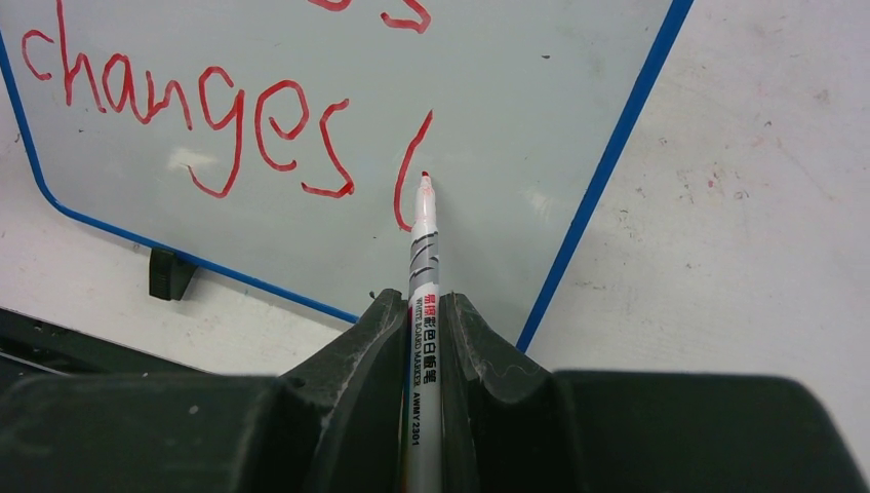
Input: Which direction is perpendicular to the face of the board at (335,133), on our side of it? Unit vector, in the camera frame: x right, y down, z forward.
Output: (-0.24, 0.49, -0.84)
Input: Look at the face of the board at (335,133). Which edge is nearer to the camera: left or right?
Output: right
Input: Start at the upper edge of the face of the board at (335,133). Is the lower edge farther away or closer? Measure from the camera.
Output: farther away
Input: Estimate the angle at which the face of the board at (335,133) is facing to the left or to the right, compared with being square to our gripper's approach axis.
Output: left by 15°
